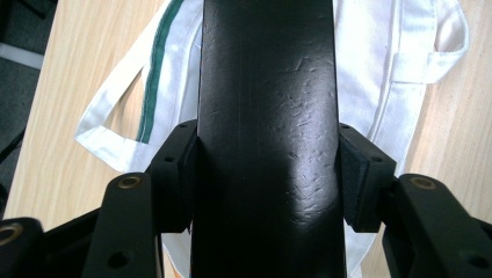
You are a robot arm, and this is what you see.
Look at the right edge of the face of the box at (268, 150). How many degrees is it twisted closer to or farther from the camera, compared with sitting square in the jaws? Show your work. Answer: Normal (right, down, forward): x=-0.03, y=-0.15, z=-0.99
Line between the fingertips: x=1.00, y=0.00, z=0.00
Result: Closer to the camera by 2°.
